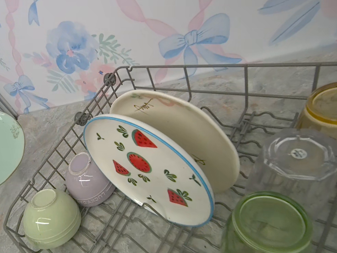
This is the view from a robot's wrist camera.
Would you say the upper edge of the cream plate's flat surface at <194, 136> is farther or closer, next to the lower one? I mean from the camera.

closer

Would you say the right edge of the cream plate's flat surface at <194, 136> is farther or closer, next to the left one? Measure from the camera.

closer

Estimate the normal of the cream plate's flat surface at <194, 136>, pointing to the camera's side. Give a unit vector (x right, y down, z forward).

[-0.57, 0.59, -0.57]

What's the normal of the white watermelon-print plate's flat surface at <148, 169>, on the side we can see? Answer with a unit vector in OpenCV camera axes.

[-0.48, 0.65, -0.59]

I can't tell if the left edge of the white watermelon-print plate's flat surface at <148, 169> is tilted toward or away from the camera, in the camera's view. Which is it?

away from the camera

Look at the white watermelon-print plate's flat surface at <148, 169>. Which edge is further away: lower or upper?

the lower edge

